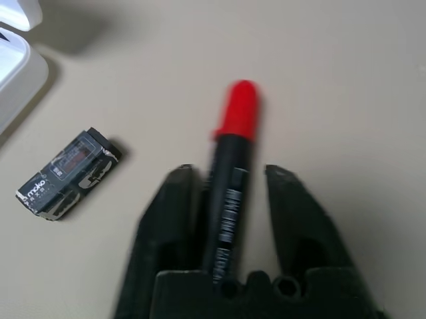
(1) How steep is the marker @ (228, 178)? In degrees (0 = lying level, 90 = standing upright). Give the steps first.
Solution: Ends: upper (244, 80); lower (210, 281)
Axis, lower to upper (right, down, forward): [0.18, -0.91, 0.38]
Up: [-0.03, -0.34, -0.94]
Result: 3 degrees
